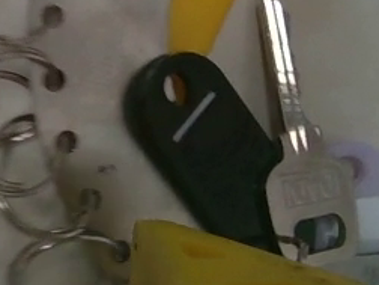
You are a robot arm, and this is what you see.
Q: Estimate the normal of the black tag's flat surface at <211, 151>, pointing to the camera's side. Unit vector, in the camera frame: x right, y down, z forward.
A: (0.52, 0.08, -0.85)
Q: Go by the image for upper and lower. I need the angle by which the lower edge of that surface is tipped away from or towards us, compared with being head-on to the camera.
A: away by 6°
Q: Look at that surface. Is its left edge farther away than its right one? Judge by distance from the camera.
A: no
